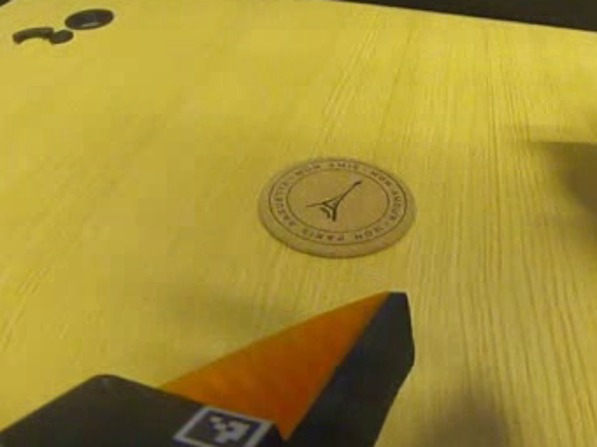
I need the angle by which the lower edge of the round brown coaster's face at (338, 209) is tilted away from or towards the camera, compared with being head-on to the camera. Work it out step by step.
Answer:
Normal (right, down, forward): [-0.09, -0.68, -0.72]
Result: 45° towards
